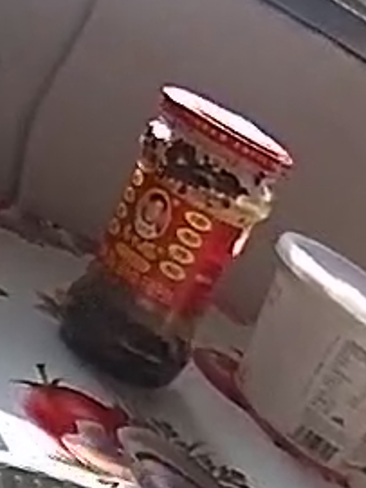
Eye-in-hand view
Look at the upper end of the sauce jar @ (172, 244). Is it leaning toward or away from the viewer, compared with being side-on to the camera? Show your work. Ends: upper (228, 109); lower (111, 377)
Axis, lower to upper (right, down, forward): x=0.43, y=-0.87, z=-0.24
Result: toward the viewer
